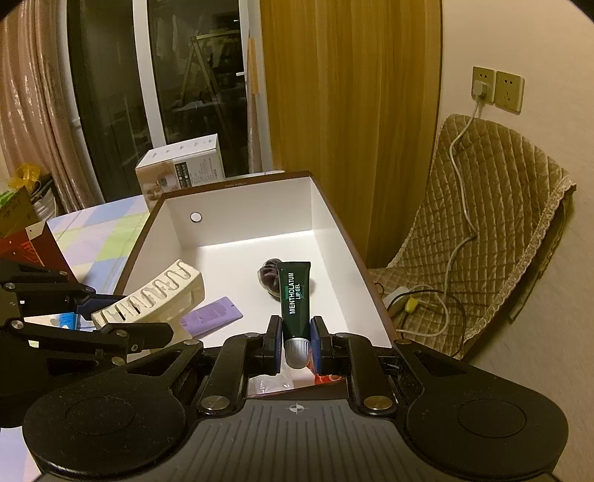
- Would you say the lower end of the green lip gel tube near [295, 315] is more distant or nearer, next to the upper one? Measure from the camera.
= nearer
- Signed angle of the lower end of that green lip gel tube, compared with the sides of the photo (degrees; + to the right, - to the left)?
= 3
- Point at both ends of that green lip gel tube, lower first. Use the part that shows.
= [298, 368] and [292, 261]
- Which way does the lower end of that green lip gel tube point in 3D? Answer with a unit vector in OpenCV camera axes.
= (0.05, 0.55, -0.83)
